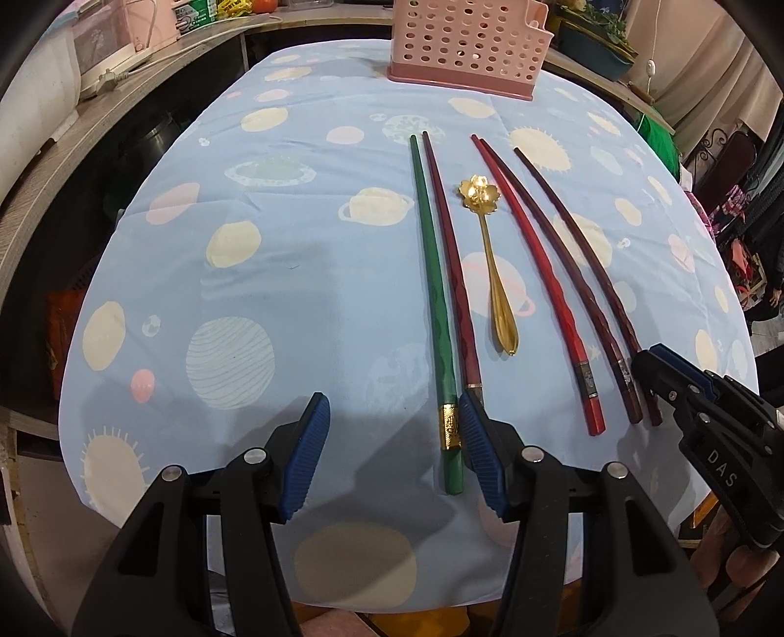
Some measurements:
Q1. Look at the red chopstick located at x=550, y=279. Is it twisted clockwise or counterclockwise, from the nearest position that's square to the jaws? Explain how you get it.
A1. Ends: upper x=472, y=135; lower x=598, y=434
Axis, lower to upper (right, down, forward): (-0.15, -0.90, 0.41)
Fingers: (-0.01, -0.27, 0.96)
Result: counterclockwise

